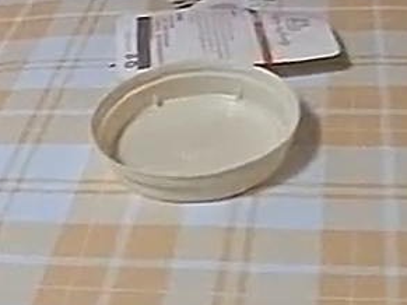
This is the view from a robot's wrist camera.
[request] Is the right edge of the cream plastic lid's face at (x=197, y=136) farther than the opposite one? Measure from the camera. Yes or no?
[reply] no
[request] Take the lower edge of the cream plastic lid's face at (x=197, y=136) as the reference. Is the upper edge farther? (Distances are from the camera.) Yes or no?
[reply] yes
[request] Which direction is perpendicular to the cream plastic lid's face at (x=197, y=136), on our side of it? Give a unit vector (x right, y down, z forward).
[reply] (-0.11, -0.80, -0.59)
